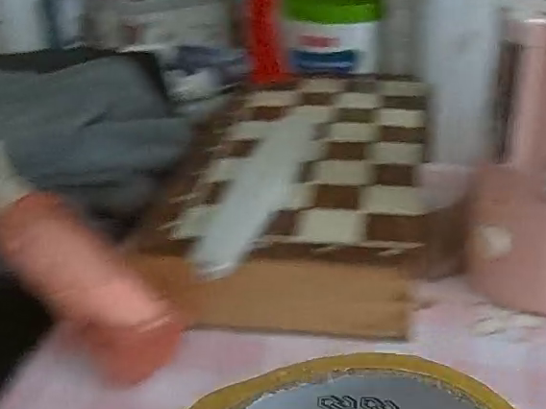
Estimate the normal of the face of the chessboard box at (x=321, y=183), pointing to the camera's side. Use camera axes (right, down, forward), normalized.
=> [-0.02, -0.87, -0.49]
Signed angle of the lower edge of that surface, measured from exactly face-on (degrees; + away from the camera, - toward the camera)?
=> -62
